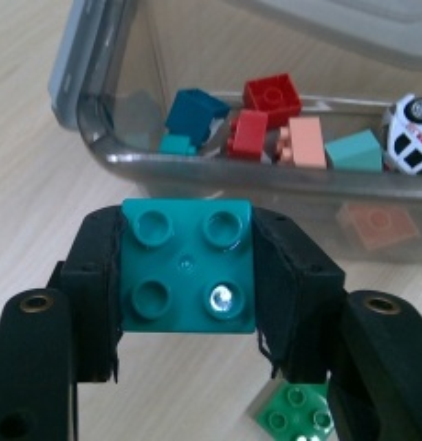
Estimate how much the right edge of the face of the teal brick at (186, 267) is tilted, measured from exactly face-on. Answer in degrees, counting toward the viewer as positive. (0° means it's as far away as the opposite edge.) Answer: -3
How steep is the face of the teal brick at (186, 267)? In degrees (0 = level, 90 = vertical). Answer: 12°.
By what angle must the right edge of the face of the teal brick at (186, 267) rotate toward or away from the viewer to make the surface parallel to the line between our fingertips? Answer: Turn it away from the viewer by 2°.
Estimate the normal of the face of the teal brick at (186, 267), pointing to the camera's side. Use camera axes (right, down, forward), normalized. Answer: [0.12, -0.20, -0.97]
